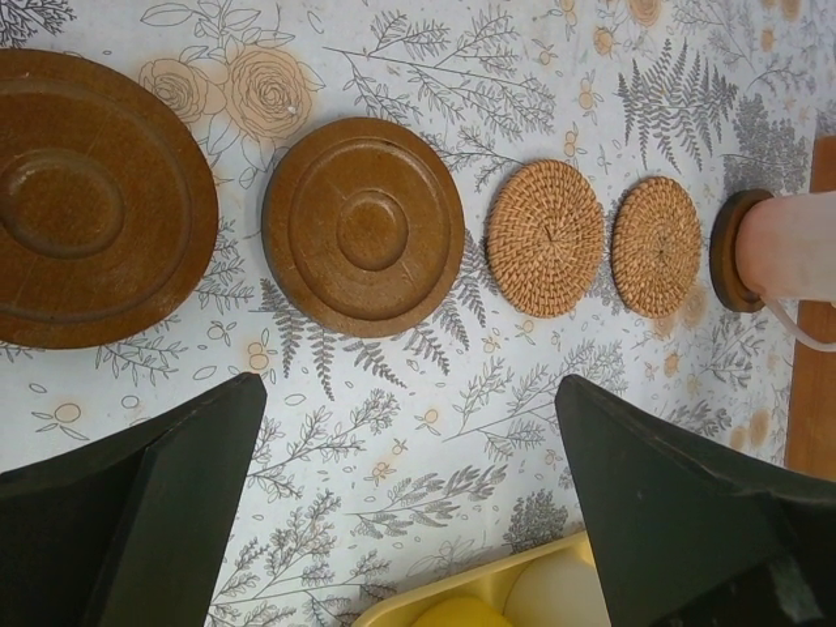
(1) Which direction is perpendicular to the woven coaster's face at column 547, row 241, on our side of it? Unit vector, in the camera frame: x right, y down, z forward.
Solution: (0.50, 0.11, -0.86)
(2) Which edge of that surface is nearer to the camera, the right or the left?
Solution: left
